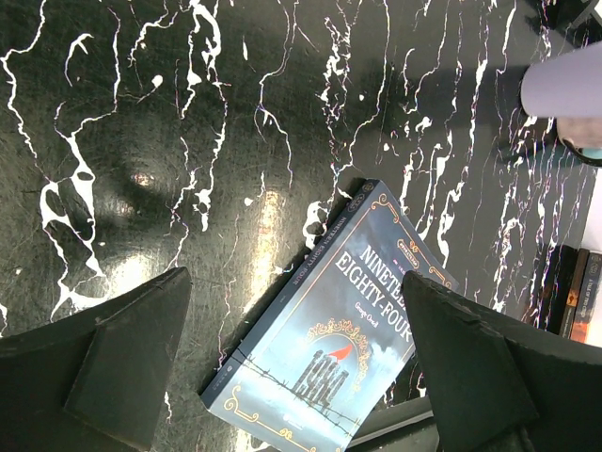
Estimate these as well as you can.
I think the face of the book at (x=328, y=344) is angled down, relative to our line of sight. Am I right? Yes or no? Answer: Yes.
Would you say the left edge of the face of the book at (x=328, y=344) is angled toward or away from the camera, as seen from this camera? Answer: Toward the camera.
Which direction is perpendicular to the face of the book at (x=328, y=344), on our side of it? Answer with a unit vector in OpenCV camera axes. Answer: (0.54, 0.13, -0.83)
